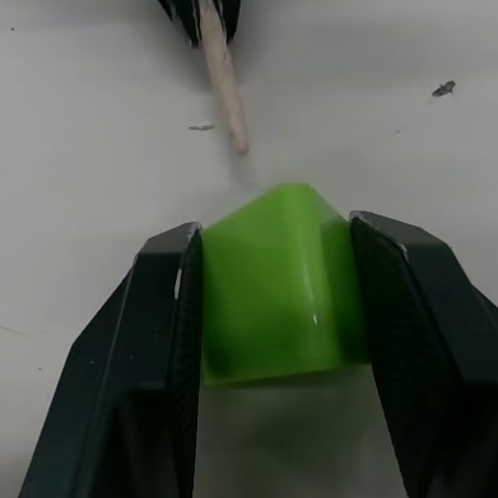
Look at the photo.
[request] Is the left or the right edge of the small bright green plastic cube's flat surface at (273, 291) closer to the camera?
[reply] the right edge
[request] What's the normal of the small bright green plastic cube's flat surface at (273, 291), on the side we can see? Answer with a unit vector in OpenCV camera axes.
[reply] (-0.52, -0.16, -0.84)
